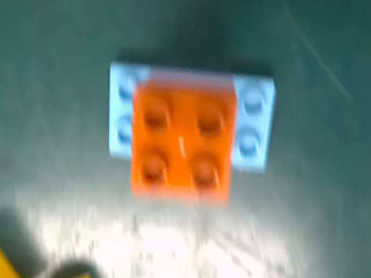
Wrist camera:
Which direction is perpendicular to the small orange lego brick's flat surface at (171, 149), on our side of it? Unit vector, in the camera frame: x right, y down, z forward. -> x=-0.04, y=0.15, z=-0.99
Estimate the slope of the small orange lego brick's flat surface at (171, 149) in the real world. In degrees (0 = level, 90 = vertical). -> 5°
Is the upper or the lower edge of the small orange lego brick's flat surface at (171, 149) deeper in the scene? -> lower
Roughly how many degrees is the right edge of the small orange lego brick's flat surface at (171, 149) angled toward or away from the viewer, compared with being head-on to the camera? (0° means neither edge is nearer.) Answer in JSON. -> {"direction": "toward", "degrees": 4}
